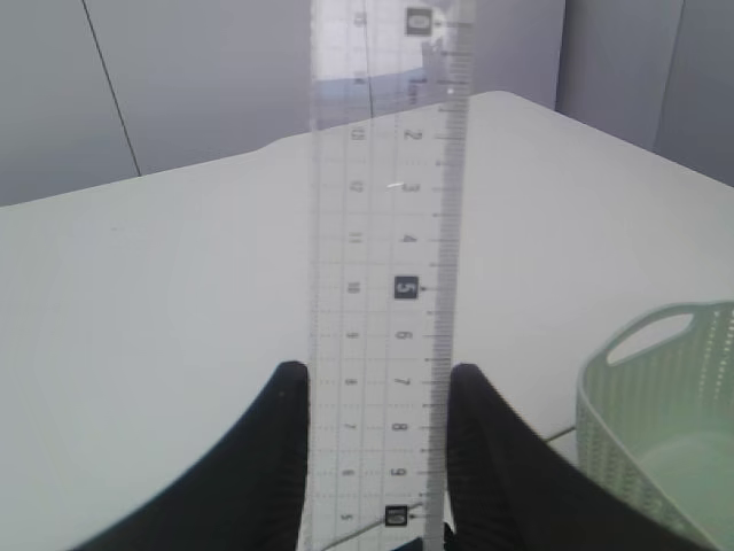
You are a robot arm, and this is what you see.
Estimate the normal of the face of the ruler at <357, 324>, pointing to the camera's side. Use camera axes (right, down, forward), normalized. x=0.04, y=0.21, z=-0.98
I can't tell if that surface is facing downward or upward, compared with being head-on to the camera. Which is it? Down.
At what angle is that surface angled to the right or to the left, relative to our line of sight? 2 degrees right.
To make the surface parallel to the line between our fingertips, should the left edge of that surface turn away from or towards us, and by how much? Turn it 3 degrees away from us.
